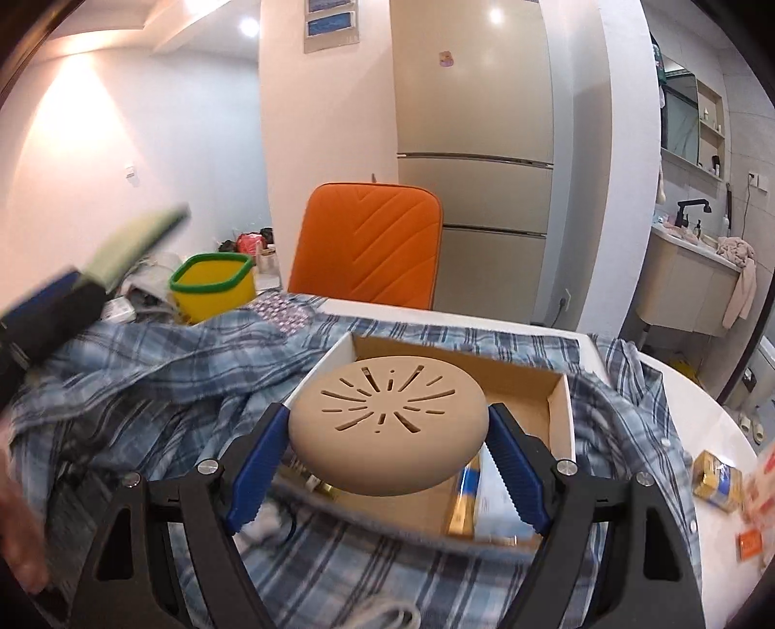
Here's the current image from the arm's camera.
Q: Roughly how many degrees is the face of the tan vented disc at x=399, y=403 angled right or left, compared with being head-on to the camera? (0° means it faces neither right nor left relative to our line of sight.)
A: left by 4°
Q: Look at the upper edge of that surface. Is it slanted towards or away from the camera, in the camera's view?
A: away from the camera
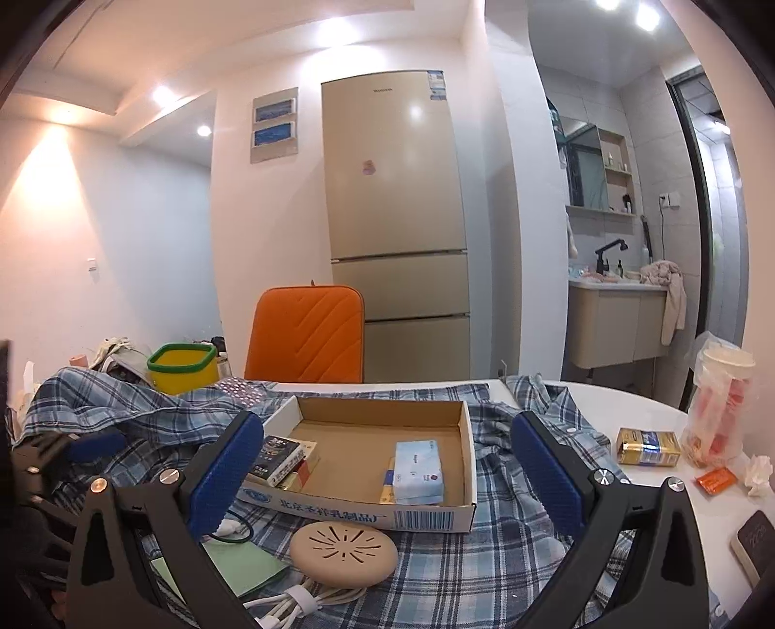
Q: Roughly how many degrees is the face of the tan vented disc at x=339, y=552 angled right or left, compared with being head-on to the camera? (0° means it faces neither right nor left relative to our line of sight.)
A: right by 11°
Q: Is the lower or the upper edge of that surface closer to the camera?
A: the lower edge
